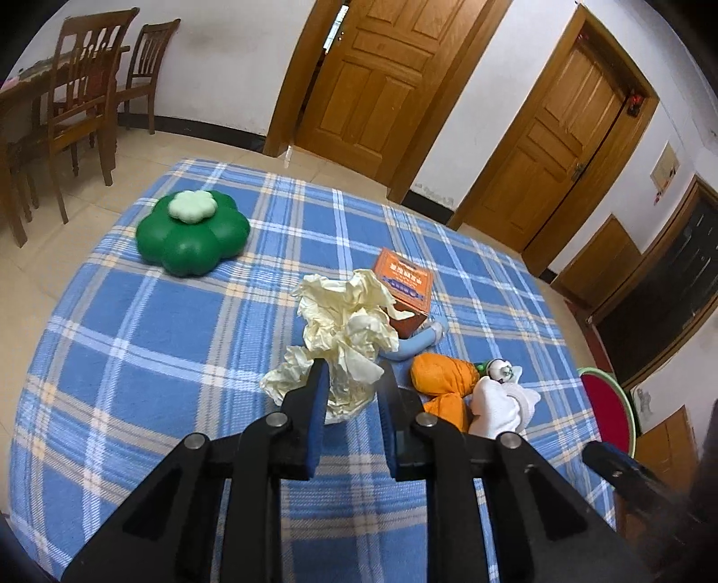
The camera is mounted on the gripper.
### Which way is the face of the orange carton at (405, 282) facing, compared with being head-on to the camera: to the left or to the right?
right

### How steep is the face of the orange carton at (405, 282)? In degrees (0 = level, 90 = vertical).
2 degrees

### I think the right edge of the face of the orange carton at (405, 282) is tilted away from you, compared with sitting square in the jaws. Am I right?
yes

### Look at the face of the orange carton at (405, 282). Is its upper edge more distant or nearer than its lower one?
more distant

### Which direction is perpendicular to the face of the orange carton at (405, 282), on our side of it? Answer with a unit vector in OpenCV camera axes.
x=0.38, y=-0.62, z=-0.68

